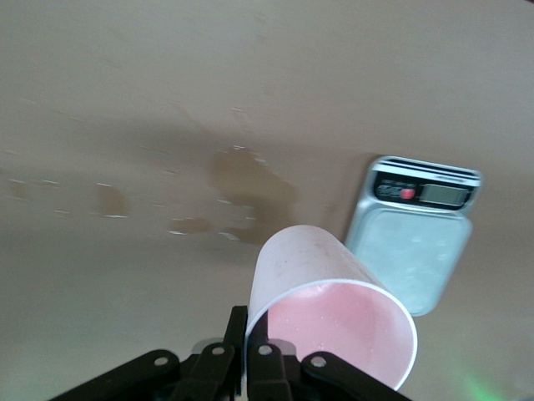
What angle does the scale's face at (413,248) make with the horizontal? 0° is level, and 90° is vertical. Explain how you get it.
Normal (right, down, forward): [0.17, 0.40, -0.90]
Up: [0.20, 0.39, -0.90]
Result: 2°
